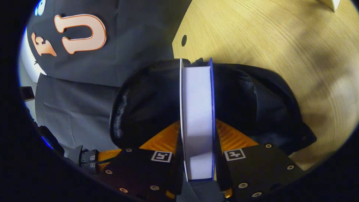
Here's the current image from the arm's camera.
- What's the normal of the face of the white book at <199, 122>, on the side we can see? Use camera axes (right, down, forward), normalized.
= (-0.12, 0.00, -0.99)
